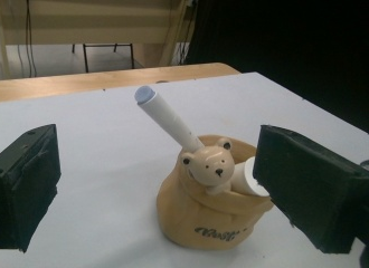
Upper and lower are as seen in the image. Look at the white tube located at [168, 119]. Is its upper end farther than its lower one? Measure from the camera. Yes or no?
no
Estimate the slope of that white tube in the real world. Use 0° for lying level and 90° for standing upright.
43°
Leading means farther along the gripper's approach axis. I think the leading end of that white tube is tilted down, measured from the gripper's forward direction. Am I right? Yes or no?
yes
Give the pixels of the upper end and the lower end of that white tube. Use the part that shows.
[138, 89] and [198, 150]
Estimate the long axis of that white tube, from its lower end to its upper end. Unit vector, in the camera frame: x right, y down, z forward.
x=-0.42, y=-0.45, z=-0.78
